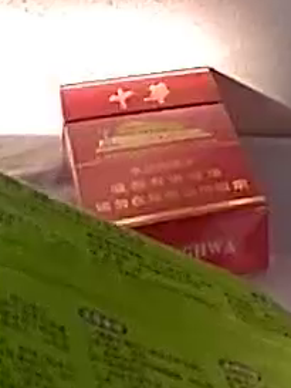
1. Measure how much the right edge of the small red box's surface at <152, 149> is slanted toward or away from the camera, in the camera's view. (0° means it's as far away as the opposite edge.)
6 degrees toward the camera
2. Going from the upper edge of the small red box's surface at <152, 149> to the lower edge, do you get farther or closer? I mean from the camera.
closer
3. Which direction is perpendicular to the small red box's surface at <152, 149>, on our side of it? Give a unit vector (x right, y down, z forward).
(-0.07, -0.82, -0.57)
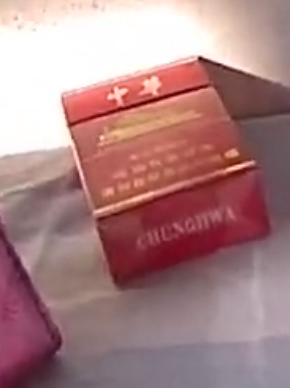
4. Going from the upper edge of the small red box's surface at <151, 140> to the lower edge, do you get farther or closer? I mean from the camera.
closer
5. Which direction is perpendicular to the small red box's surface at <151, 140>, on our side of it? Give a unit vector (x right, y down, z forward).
(-0.21, -0.84, -0.49)
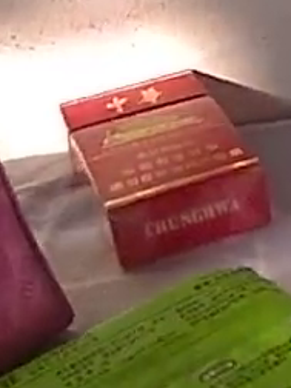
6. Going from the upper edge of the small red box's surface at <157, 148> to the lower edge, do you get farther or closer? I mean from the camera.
closer
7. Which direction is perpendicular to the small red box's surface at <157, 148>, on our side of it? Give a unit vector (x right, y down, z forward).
(-0.19, -0.85, -0.49)
